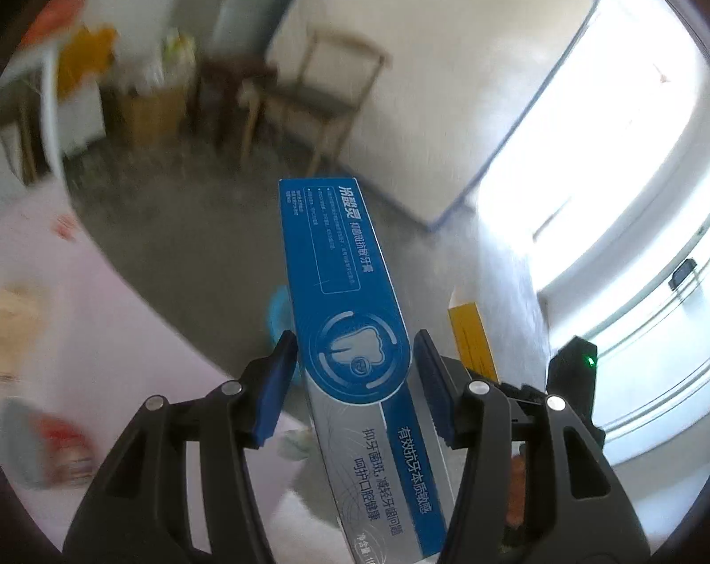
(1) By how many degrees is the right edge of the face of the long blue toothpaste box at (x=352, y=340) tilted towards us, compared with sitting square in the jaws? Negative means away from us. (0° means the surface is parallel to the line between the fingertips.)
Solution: -9
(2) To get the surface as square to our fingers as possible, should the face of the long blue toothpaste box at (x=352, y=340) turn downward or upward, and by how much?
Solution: turn it 44° down
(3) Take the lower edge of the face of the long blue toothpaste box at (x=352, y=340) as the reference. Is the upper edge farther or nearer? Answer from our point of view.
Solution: farther
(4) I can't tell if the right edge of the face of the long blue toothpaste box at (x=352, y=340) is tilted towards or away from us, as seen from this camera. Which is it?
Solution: away
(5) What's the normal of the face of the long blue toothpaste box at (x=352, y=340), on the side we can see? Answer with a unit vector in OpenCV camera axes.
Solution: [0.16, -0.44, -0.88]
